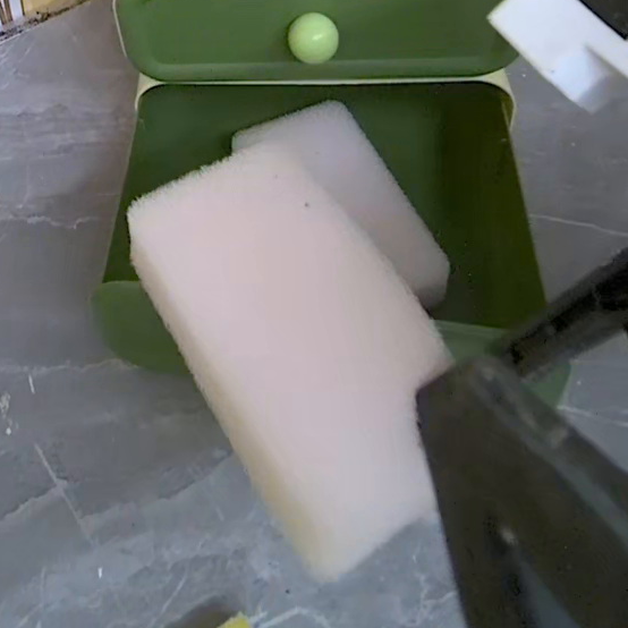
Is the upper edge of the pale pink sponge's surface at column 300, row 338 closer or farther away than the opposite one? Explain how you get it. Normal (right, down, forward): (0.11, -0.34, -0.94)
Result: farther away
